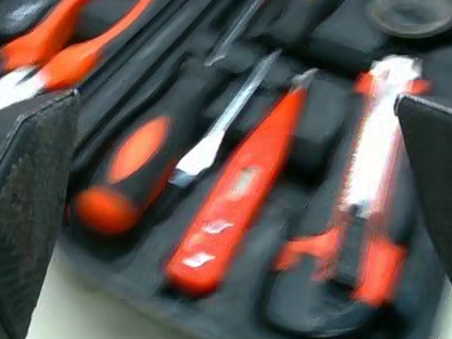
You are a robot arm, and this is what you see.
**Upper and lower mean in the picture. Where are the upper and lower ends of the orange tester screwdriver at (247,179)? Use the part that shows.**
(311,69) and (181,291)

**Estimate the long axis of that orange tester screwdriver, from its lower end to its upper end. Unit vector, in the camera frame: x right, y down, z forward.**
(0.45, -0.71, 0.53)

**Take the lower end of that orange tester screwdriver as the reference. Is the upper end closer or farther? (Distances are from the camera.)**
farther

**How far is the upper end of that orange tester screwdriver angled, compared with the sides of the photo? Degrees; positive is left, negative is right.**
-30

